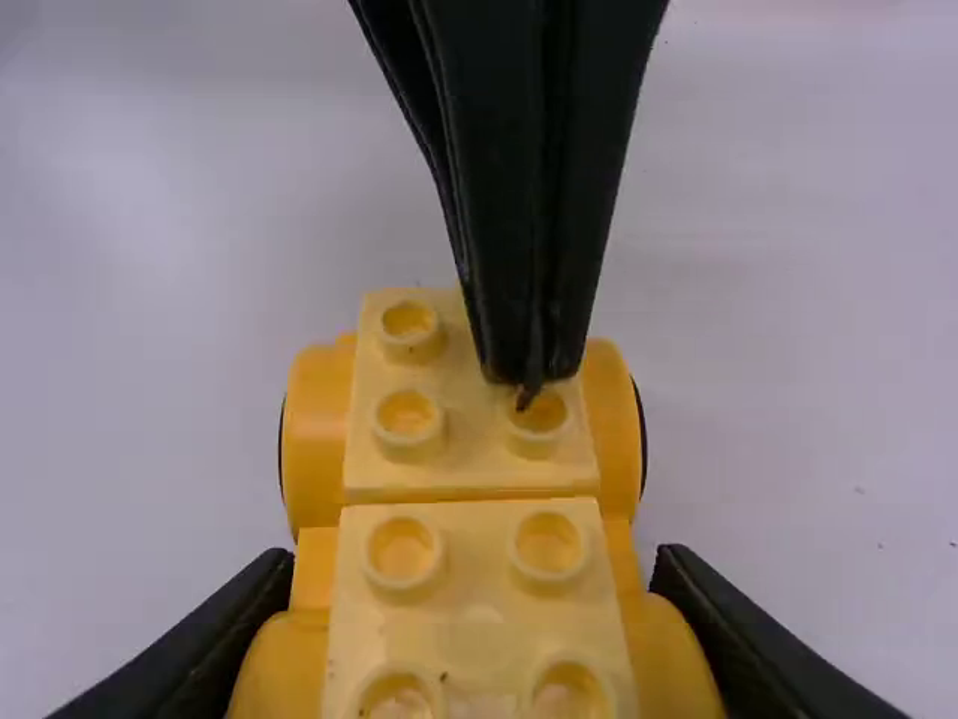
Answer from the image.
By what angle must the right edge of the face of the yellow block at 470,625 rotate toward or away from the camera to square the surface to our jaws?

Turn it toward the camera by 1 degree

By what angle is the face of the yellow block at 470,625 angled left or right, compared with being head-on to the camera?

Left by 1 degree

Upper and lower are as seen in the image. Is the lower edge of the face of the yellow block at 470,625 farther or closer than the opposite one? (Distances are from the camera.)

Closer

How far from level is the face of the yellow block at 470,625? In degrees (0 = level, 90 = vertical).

2 degrees

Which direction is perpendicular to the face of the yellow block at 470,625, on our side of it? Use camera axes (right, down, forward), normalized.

(-0.01, -0.64, -0.77)

